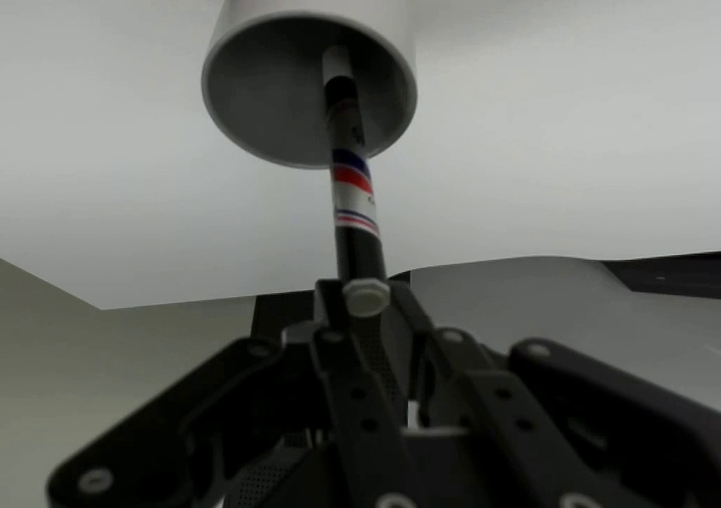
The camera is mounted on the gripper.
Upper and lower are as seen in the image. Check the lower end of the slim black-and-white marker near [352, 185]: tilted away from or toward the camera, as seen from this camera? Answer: toward
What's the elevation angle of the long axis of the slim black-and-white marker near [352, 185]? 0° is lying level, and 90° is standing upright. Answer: 77 degrees
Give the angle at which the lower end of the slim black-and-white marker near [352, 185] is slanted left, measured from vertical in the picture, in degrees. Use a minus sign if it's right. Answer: -7
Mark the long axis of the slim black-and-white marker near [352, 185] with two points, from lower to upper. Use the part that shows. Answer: [369, 316] and [334, 46]
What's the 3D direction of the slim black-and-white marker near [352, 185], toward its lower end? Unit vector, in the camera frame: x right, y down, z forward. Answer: x=0.10, y=0.80, z=-0.59
